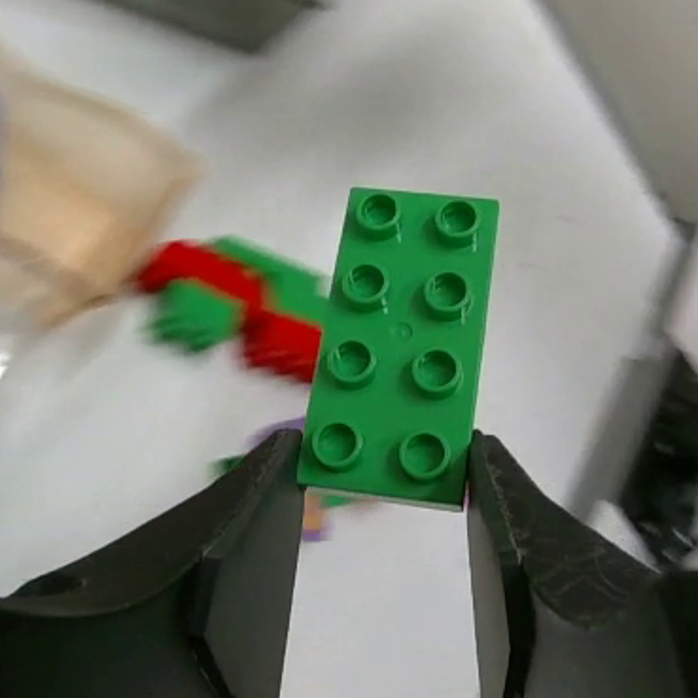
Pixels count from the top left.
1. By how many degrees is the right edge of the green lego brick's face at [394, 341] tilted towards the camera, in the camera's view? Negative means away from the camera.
4
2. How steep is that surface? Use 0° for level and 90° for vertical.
44 deg
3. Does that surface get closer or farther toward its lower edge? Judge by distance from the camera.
closer
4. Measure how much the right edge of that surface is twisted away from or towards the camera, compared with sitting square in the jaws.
towards the camera by 2 deg
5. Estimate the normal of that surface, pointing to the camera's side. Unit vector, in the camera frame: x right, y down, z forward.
x=-0.12, y=-0.39, z=-0.91
